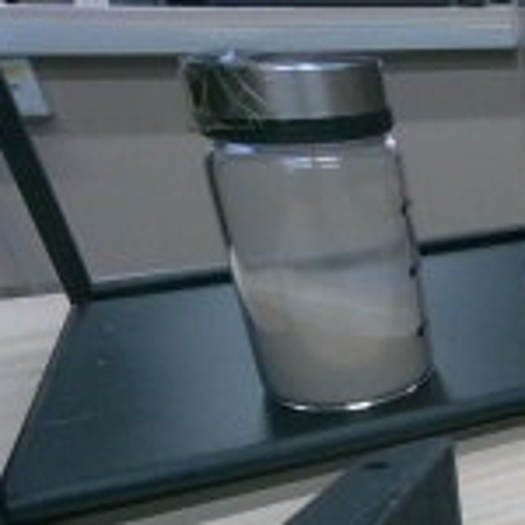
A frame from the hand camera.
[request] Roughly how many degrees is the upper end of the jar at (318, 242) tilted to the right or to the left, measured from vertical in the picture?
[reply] 12° left
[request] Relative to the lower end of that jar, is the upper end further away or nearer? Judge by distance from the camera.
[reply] Nearer
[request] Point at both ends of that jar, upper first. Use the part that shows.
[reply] (280, 54) and (353, 409)
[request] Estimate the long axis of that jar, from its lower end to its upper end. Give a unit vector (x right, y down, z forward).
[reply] x=-0.16, y=-0.96, z=-0.23
